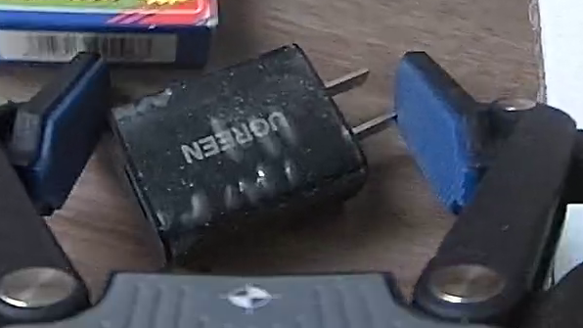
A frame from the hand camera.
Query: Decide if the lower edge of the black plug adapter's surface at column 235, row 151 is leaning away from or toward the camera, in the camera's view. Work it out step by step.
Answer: Normal (right, down, forward): [0.17, -0.38, -0.91]
Result: Toward the camera.
